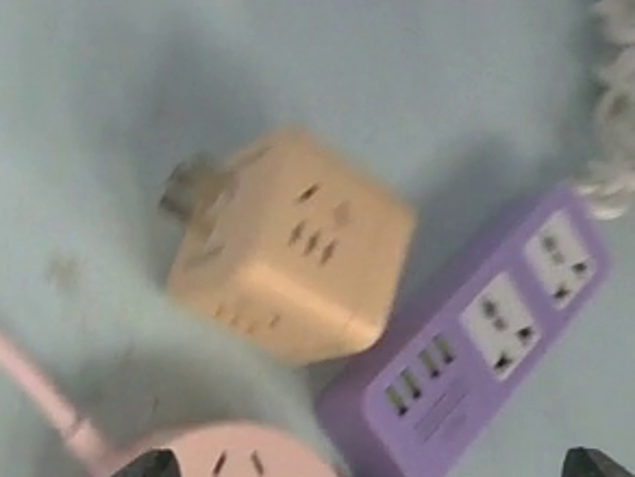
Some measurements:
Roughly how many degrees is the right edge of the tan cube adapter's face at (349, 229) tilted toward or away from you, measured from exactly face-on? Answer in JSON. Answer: {"direction": "away", "degrees": 37}
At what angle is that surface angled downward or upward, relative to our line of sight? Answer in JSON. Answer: {"direction": "up", "degrees": 19}
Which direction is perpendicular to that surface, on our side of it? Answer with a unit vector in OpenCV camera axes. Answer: x=0.56, y=-0.25, z=-0.79
